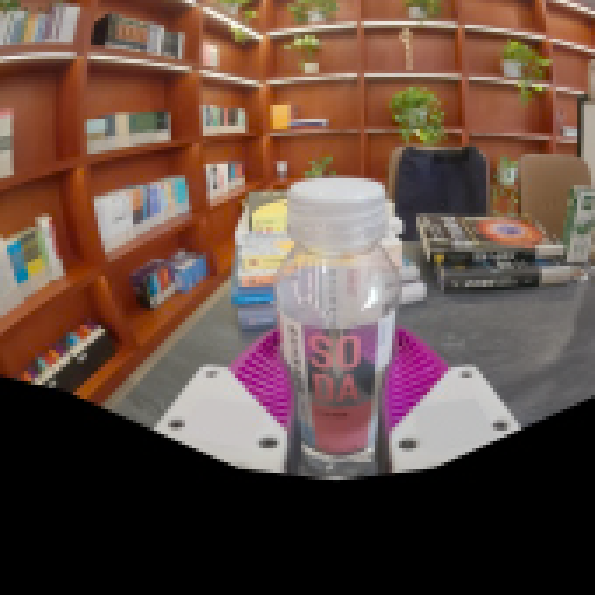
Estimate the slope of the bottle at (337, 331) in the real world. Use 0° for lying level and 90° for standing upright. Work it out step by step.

Ends: upper (339, 180); lower (336, 475)
Axis, lower to upper (right, down, forward): (-0.03, -0.89, -0.45)
Up: (-0.08, -0.85, -0.52)
Result: 85°.

